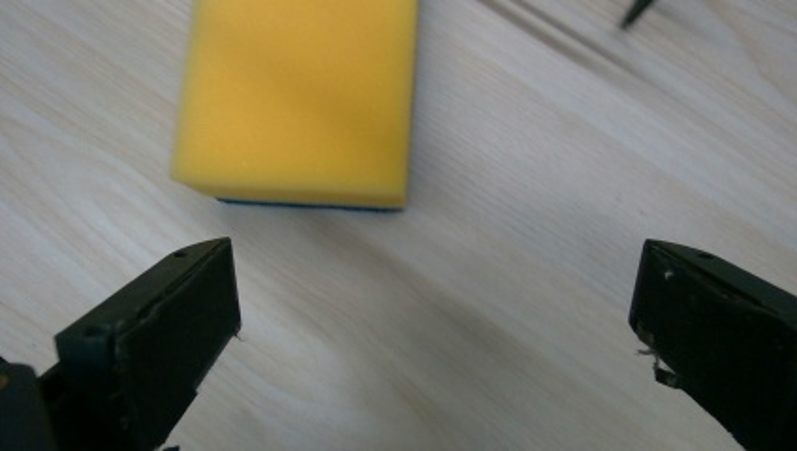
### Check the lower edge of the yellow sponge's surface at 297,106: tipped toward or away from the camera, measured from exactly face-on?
toward the camera

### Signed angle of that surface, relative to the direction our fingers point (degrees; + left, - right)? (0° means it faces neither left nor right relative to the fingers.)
1

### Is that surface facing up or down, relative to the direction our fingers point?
up

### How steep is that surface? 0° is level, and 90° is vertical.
0 degrees

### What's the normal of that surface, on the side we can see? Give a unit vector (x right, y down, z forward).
x=-0.01, y=-0.14, z=-0.99

